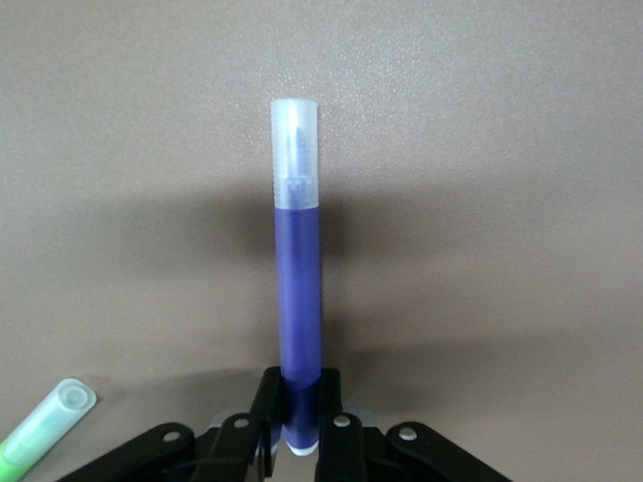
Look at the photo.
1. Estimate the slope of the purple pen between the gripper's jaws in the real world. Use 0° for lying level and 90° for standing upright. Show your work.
Ends: lower (303,455); upper (294,98)
Axis, upper to lower (right, down, forward): (0.01, 0.99, 0.16)
Up: (-0.02, 0.22, -0.98)
Result: 3°
